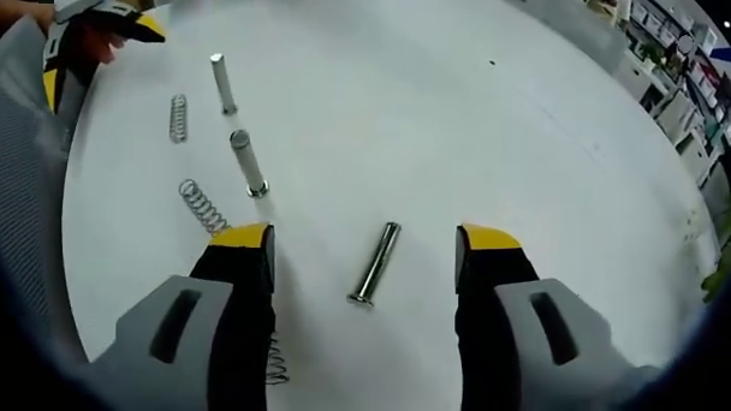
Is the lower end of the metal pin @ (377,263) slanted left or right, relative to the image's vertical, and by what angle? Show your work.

Ends: lower (359,303); upper (395,222)
Result: 24° left

